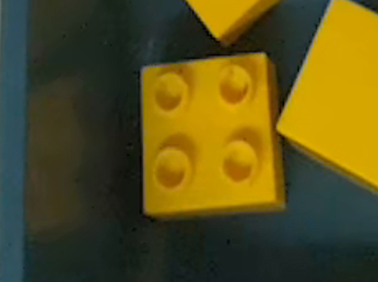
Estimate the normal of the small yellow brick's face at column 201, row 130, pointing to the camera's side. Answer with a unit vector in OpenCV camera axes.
(-0.27, -0.09, -0.96)
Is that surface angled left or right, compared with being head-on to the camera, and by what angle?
15° left.
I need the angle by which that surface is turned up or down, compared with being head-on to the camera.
6° up.
